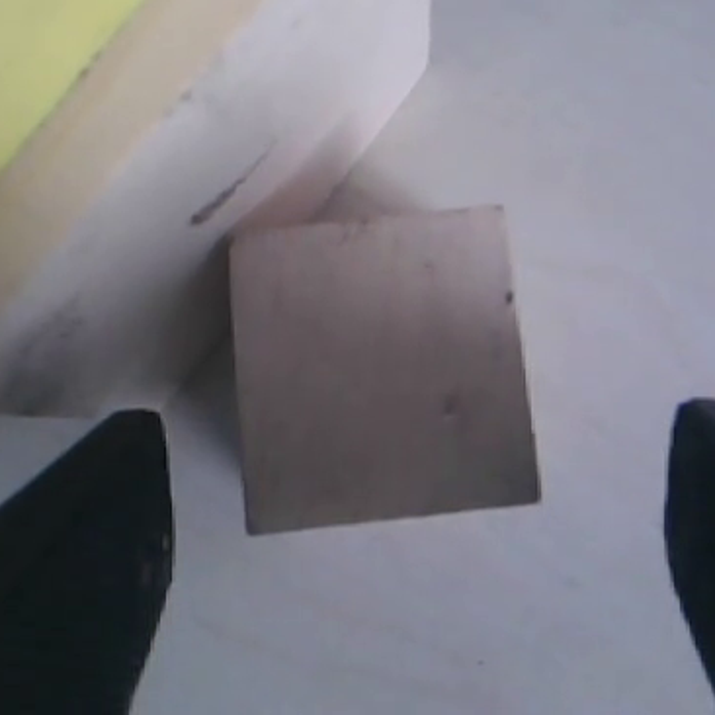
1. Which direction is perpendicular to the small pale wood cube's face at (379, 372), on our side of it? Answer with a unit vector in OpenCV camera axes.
(-0.07, -0.07, -1.00)
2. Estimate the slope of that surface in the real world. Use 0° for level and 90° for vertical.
0 degrees
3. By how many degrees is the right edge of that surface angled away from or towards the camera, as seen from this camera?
3 degrees towards
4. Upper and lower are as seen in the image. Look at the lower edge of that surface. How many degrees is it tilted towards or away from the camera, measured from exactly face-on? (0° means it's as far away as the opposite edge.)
3 degrees towards
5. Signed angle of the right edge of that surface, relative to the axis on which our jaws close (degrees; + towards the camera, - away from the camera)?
3
